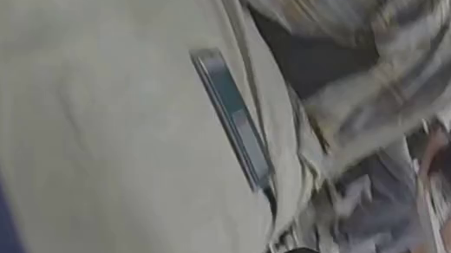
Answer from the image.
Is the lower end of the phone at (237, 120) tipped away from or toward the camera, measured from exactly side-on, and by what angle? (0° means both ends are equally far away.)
0°
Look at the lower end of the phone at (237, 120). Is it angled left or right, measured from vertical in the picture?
right
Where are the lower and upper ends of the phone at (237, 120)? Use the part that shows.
(268, 195) and (203, 46)
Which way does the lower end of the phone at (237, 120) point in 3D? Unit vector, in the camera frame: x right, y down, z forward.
[0.41, 0.91, -0.01]
